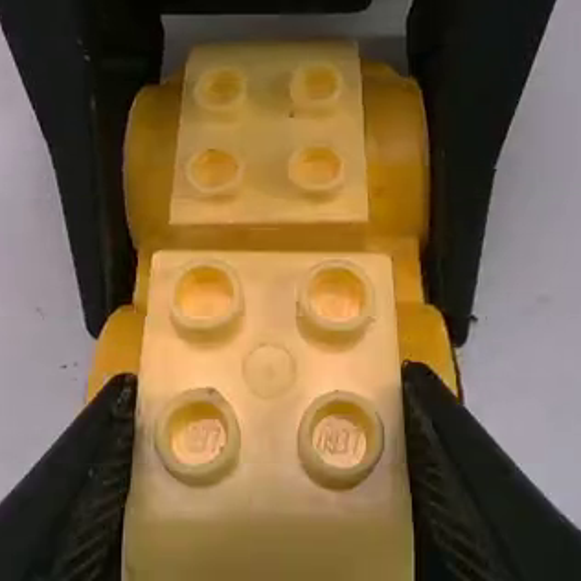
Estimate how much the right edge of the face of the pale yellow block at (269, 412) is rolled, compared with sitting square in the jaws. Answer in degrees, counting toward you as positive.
2
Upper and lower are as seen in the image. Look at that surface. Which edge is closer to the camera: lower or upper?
Lower
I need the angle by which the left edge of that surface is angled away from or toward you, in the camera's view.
2° away
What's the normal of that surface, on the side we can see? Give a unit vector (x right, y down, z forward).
x=-0.01, y=-0.36, z=-0.93
